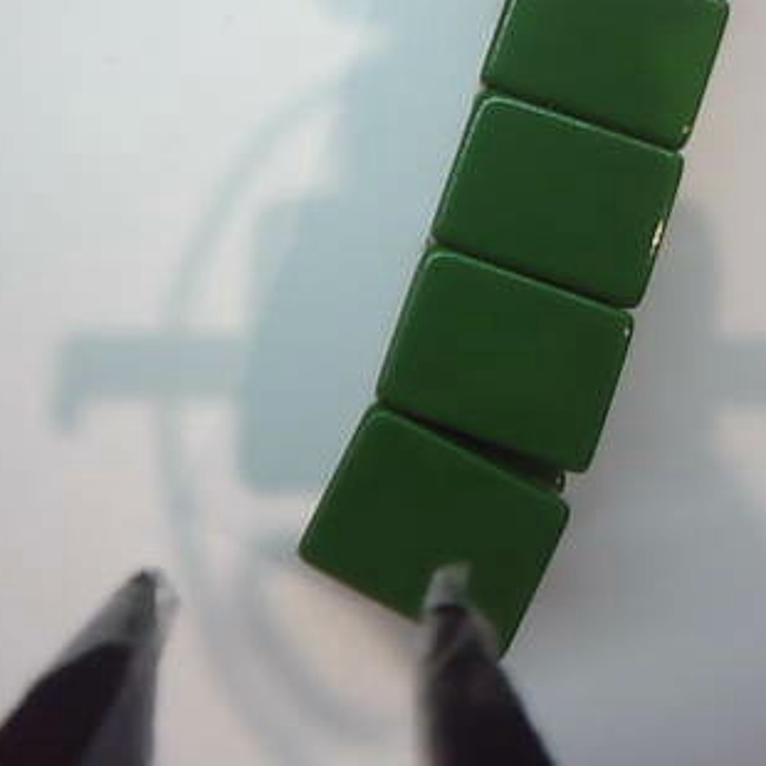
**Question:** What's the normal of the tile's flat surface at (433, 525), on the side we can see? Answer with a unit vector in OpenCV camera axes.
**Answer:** (-0.02, 0.06, -1.00)

